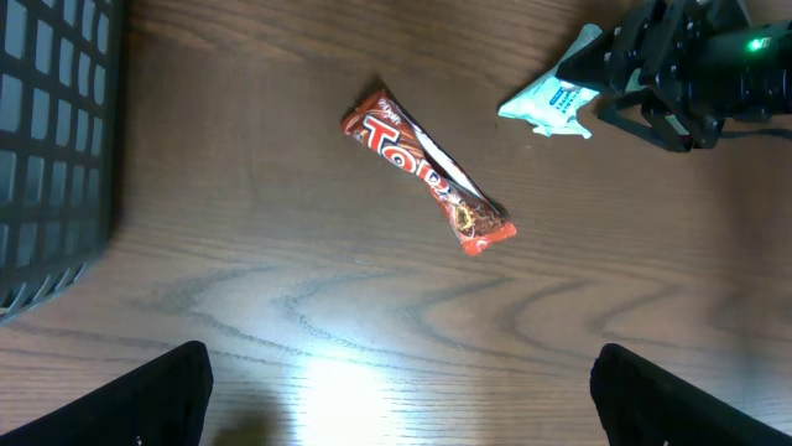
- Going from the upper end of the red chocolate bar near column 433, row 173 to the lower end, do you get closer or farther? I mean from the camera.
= Farther
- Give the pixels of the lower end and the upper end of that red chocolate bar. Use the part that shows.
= column 502, row 246 and column 363, row 99
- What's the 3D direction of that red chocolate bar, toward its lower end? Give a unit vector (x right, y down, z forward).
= x=0.69, y=0.66, z=0.29
